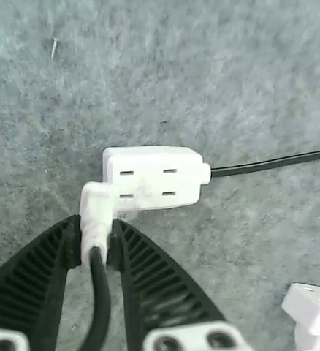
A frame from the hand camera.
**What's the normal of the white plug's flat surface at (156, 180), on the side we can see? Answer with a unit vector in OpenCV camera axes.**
(0.28, 0.28, -0.92)

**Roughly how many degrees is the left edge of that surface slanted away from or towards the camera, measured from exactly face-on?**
Towards the camera by 17°

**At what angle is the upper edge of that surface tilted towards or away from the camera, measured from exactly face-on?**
Towards the camera by 18°

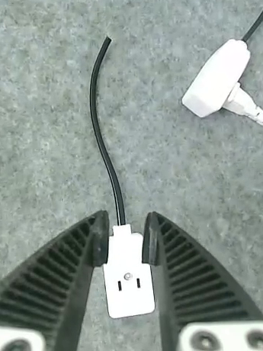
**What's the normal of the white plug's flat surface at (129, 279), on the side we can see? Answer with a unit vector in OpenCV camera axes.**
(0.17, -0.08, -0.98)

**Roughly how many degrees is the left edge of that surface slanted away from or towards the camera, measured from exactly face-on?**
Towards the camera by 10°

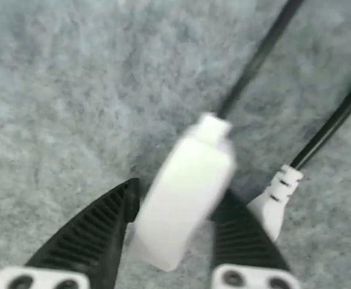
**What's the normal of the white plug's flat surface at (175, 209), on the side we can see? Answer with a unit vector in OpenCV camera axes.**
(-0.06, 0.28, -0.96)

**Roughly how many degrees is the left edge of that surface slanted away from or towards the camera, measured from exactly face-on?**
Away from the camera by 4°

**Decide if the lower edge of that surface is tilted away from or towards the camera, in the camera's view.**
Away from the camera

